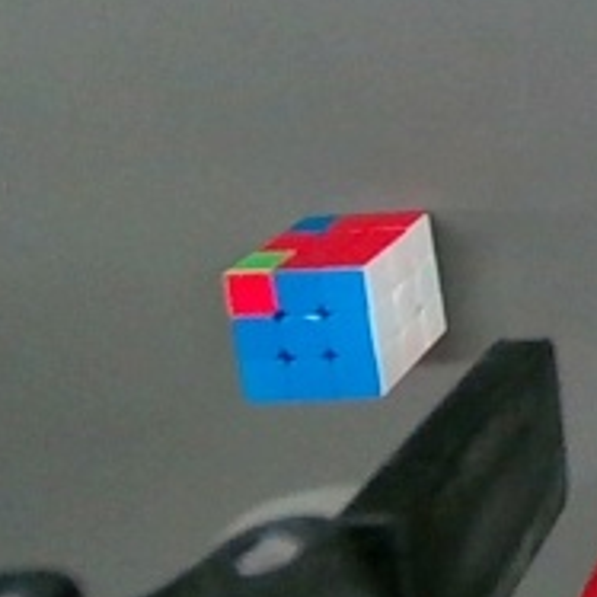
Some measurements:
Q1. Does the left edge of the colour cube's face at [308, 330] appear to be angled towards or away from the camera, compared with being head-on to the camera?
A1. away from the camera

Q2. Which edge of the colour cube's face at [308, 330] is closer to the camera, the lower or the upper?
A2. the upper edge

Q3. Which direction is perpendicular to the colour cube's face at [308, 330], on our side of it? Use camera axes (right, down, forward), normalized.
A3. x=-0.47, y=0.39, z=-0.79

